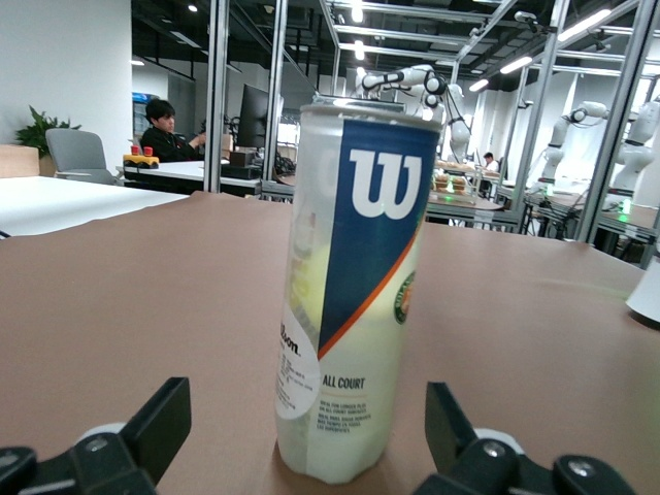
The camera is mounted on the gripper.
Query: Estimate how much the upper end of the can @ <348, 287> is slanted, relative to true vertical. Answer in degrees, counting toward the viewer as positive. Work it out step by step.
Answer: Ends: upper <367, 106>; lower <327, 482>
Axis, lower to upper (right, down, forward): x=0.08, y=-0.95, z=-0.30
Up: x=0.11, y=-0.96, z=-0.25
Result: 3
